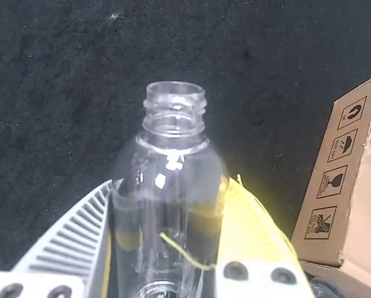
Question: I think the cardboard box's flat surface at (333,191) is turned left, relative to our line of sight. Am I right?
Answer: yes

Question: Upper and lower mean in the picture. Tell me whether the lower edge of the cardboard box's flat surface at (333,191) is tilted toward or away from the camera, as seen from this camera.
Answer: toward

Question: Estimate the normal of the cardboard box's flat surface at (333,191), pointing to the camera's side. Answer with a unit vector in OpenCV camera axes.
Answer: (-0.84, -0.51, -0.15)

